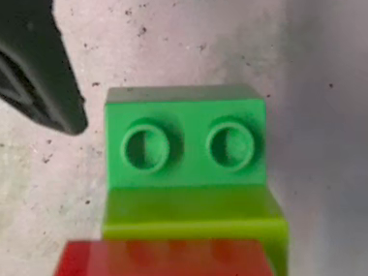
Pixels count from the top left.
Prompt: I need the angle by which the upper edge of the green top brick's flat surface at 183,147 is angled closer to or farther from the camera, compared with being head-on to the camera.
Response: 9° closer to the camera.

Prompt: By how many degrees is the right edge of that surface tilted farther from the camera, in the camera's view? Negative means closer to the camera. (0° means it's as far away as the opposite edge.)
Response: 3

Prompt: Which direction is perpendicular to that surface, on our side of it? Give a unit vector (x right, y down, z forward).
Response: (0.05, 0.14, -0.99)

